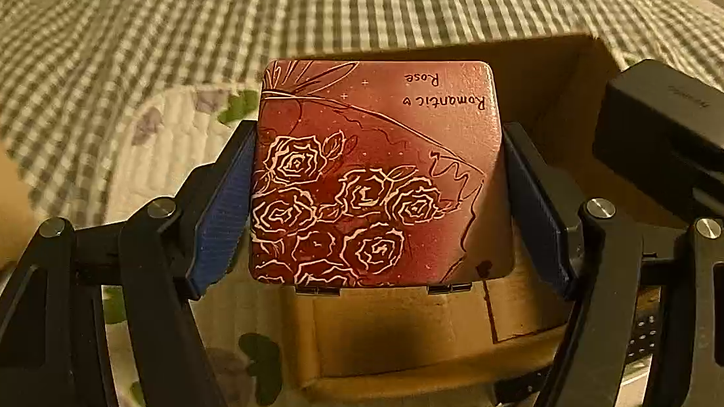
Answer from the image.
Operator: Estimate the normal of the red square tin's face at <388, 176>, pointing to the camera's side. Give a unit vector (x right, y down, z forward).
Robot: (0.07, -0.10, -0.99)
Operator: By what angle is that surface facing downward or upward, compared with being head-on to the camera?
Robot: up by 10 deg
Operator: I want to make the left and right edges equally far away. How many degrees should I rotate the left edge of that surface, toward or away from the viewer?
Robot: turn it away from the viewer by 8 deg
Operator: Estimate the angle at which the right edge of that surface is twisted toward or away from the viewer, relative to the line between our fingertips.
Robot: away by 6 deg
